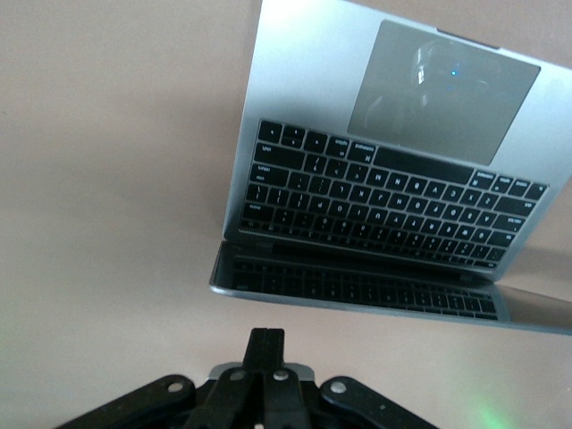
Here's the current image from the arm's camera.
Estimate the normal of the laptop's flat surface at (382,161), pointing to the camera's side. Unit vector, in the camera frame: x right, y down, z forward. (0.07, 0.48, -0.88)
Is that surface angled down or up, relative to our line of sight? Down
